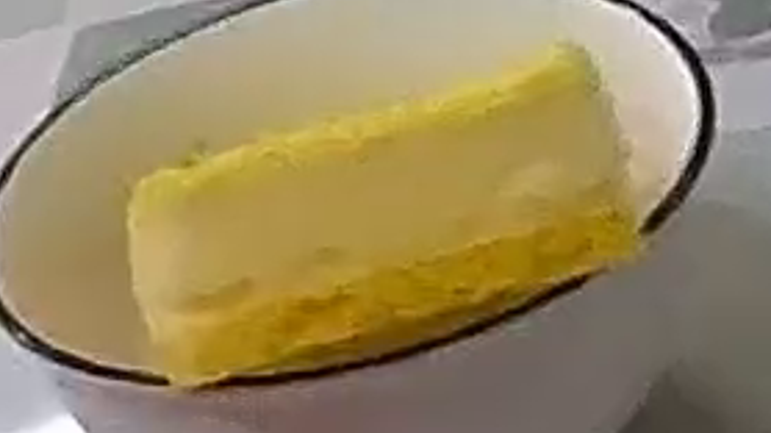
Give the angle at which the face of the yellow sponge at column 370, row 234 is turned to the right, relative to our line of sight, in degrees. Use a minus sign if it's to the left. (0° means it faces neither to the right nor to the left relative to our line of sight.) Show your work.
Normal (right, down, forward): x=-0.13, y=0.05, z=-0.99
Result: -8
